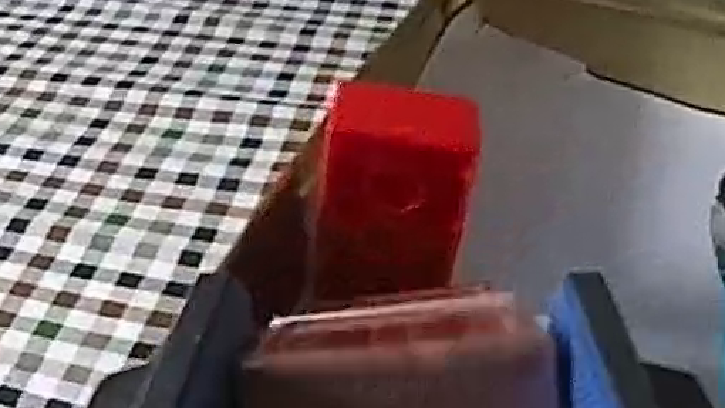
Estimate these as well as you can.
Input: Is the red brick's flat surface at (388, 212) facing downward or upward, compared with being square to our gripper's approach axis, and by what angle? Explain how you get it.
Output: Normal (right, down, forward): x=-0.07, y=0.59, z=-0.80
Fingers: x=0.03, y=-0.40, z=0.91
Result: 13 degrees down
